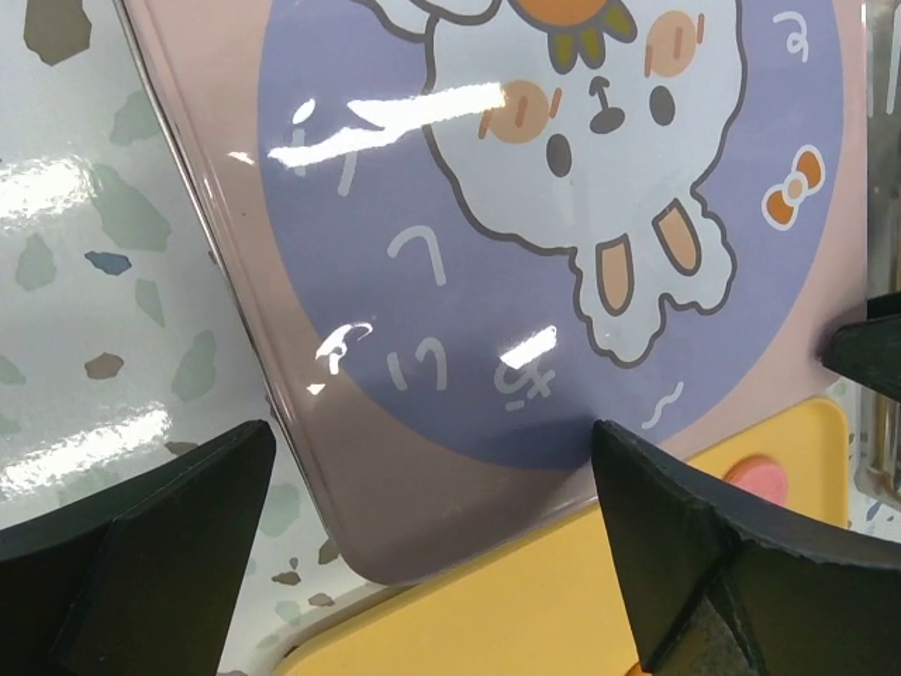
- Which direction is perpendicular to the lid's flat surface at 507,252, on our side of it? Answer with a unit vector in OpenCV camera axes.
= (0.34, 0.20, -0.92)
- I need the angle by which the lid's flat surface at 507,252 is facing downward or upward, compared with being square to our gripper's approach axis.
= 35 degrees upward
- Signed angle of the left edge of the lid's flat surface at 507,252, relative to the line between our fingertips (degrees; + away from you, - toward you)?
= -20
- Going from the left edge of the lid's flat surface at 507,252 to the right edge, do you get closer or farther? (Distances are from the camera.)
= farther
